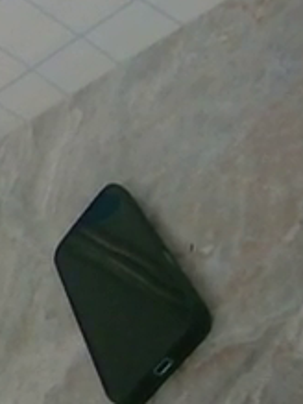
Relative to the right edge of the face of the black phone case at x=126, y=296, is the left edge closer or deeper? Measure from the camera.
Deeper
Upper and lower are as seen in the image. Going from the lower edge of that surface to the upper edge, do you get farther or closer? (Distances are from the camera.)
Farther
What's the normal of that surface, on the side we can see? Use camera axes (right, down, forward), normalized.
(-0.73, -0.48, -0.49)
